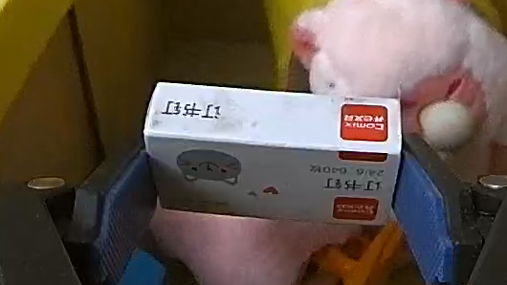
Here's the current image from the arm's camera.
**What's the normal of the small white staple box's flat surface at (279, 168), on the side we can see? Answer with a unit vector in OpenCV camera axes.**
x=-0.13, y=0.62, z=-0.78

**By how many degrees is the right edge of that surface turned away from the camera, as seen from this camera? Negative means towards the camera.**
-8

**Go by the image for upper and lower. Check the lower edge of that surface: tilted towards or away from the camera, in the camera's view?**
Away.

